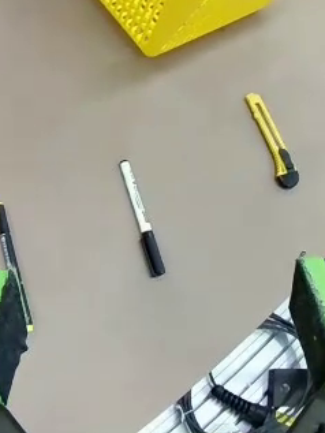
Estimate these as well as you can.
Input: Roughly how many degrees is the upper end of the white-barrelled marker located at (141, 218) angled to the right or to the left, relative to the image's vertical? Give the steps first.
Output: Ends: upper (123, 160); lower (159, 276)
Result: left by 17°
